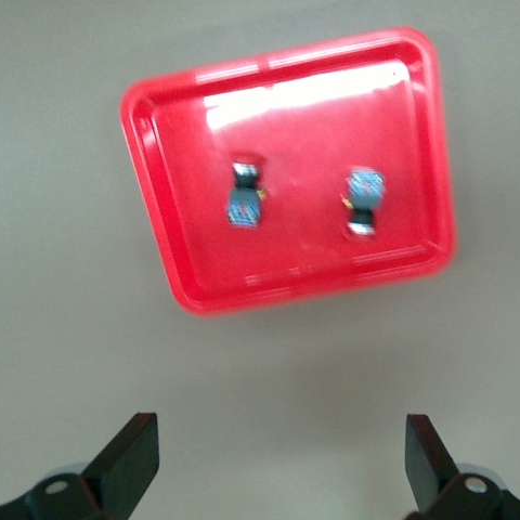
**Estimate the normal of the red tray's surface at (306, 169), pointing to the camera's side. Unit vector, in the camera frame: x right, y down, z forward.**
x=-0.09, y=0.28, z=-0.96

